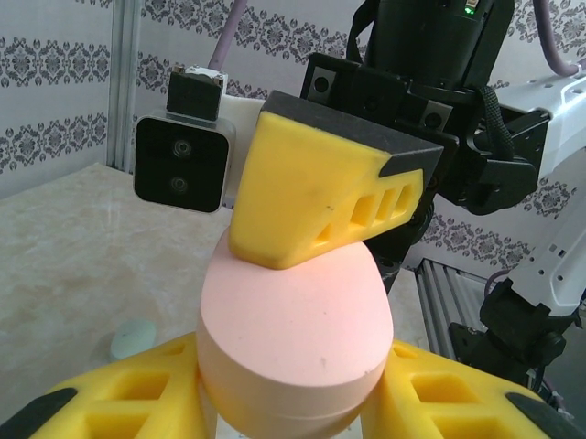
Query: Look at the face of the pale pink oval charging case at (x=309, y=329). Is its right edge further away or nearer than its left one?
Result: further away
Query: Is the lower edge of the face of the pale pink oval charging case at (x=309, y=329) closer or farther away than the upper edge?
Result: closer
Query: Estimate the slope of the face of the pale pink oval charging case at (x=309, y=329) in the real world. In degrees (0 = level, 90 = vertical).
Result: 11°
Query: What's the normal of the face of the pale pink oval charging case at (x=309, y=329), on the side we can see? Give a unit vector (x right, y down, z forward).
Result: (0.16, -0.79, -0.59)
